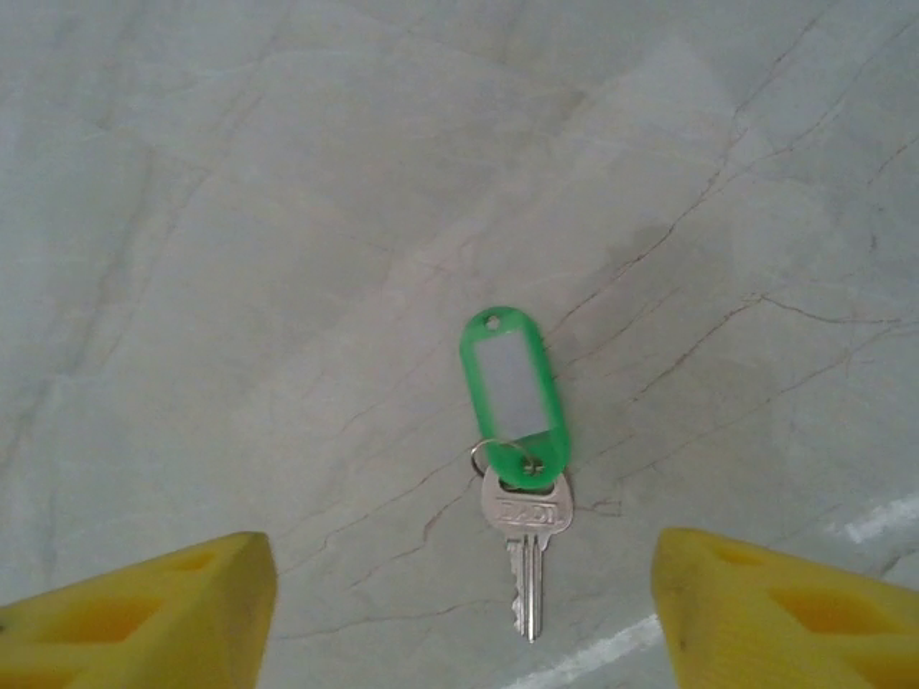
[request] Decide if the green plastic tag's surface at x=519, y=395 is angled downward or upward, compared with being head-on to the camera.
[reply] down
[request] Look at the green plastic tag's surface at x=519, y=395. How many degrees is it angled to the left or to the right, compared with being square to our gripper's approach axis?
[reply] left by 22°
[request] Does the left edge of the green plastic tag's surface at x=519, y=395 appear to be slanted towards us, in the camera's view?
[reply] no
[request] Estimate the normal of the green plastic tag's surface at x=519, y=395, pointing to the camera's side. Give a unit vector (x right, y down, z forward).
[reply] x=-0.35, y=0.08, z=-0.93
